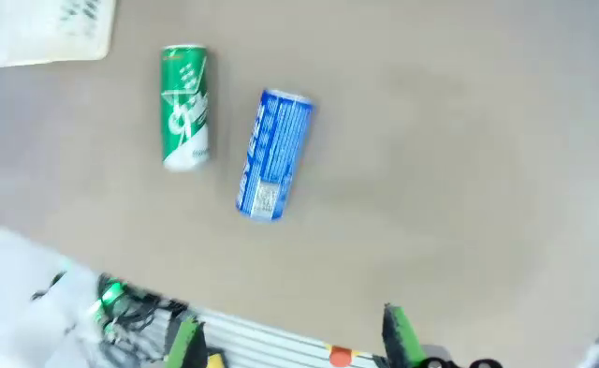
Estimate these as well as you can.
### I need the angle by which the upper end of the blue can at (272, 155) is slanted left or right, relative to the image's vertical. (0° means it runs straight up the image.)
Right by 14°.

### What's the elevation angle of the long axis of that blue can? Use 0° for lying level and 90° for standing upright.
0°.

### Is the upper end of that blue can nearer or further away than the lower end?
Nearer.

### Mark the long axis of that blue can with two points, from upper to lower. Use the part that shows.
(288, 93) and (256, 218)

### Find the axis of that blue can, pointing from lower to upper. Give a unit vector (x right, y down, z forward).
x=0.26, y=-0.92, z=-0.29

